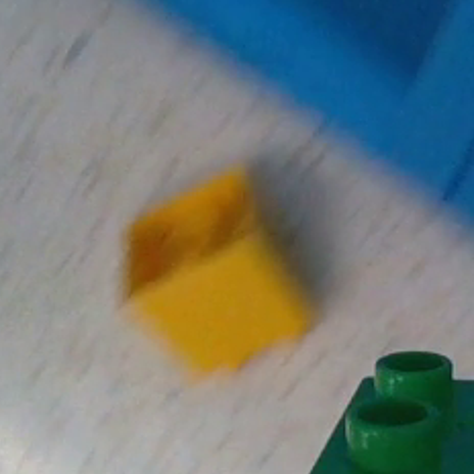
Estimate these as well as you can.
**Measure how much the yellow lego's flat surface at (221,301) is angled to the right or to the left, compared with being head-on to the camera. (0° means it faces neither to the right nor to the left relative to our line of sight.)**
0 deg

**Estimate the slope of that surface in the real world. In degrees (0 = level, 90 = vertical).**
38 deg

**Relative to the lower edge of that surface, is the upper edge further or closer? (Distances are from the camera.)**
closer

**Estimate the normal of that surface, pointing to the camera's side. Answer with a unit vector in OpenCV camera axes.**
x=0.01, y=0.52, z=-0.85

